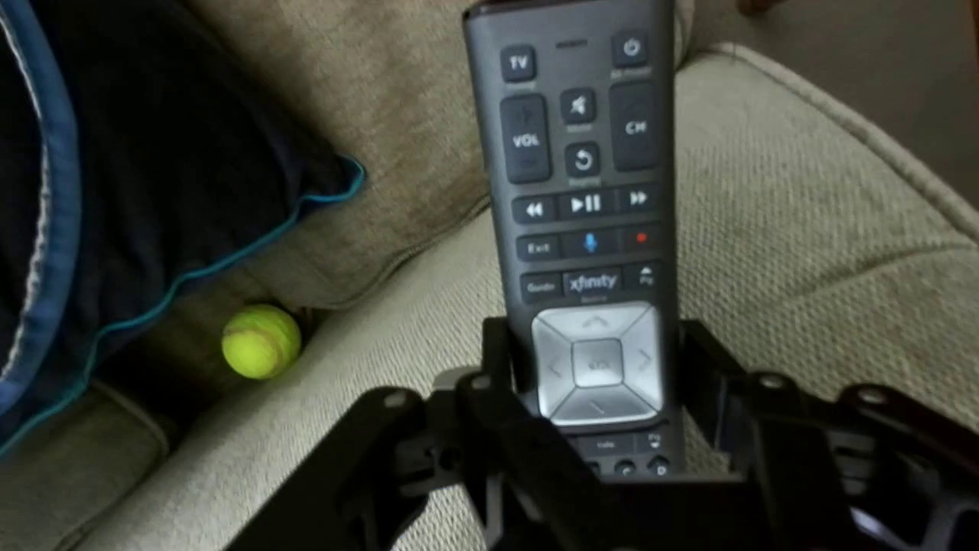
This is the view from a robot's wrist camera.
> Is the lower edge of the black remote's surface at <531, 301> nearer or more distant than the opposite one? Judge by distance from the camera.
more distant
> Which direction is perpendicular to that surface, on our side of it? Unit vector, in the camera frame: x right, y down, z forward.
[-0.06, 0.28, -0.96]
